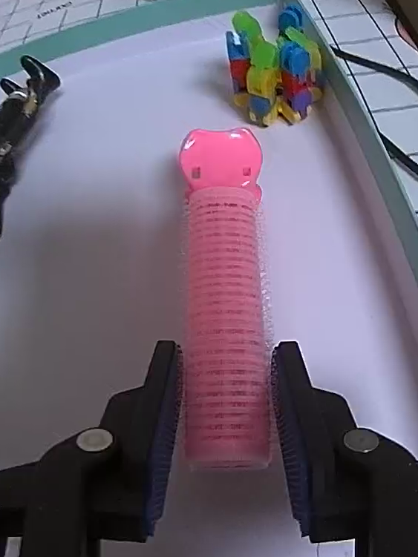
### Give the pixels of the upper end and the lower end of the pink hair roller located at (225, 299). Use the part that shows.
(219, 128) and (230, 469)

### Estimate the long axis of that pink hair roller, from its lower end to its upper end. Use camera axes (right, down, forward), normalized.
(-0.01, -0.90, 0.43)

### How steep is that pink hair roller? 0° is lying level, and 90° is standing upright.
3 degrees.

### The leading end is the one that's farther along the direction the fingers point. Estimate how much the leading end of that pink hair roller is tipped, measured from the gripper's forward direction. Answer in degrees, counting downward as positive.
-45

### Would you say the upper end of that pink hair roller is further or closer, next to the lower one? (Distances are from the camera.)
Further.

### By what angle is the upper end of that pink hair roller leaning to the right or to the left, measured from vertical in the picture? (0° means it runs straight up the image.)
Left by 2 degrees.

